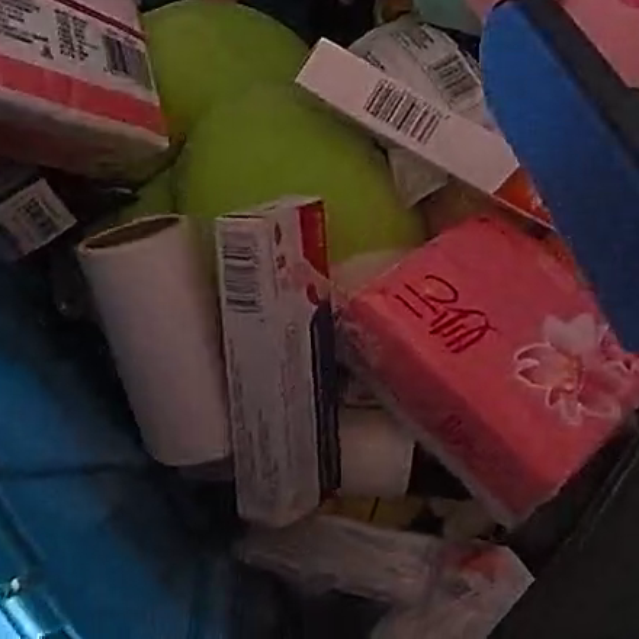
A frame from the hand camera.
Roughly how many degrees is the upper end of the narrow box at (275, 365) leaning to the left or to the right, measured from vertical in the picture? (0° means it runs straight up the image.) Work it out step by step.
Ends: upper (261, 202); lower (287, 526)
Result: 5° to the left.
